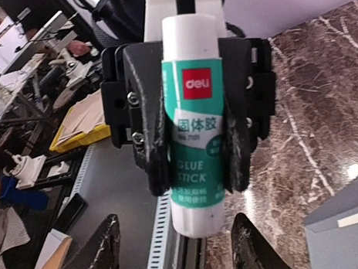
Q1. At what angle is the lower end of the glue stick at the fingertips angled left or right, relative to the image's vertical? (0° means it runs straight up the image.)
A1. Right by 2°.

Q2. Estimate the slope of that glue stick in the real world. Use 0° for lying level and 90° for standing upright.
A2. 42°.

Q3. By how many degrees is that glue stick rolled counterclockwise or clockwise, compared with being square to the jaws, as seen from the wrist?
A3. Counterclockwise by 2°.

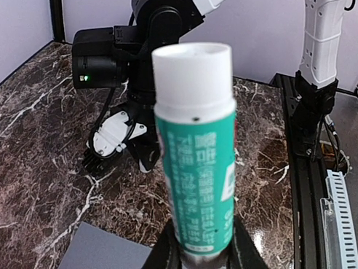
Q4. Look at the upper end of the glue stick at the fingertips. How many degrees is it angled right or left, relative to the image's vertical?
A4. Left by 5°.

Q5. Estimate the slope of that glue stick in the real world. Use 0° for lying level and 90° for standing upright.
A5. 68°.

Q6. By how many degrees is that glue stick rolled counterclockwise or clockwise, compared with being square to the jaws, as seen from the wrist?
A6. Counterclockwise by 2°.

